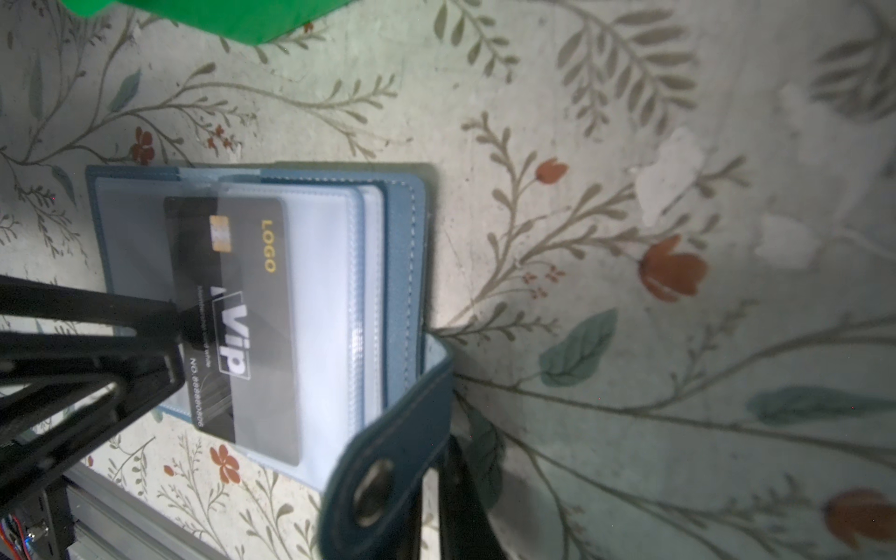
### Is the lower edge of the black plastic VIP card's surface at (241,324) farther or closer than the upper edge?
Farther

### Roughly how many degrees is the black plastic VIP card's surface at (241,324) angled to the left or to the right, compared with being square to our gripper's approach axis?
23° left

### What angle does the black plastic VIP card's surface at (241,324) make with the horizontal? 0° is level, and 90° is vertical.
1°

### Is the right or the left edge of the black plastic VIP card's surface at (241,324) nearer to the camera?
Right

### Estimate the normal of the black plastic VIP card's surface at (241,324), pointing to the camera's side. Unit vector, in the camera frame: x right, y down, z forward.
x=-0.32, y=0.18, z=-0.93

